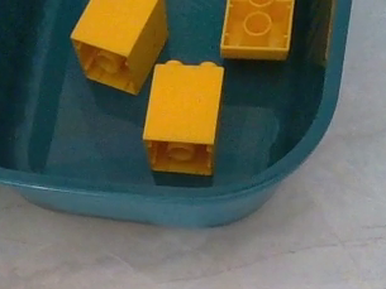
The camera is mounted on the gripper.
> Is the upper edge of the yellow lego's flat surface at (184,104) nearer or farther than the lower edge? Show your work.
Normal (right, down, forward): (-0.06, -0.50, -0.87)
Result: Farther
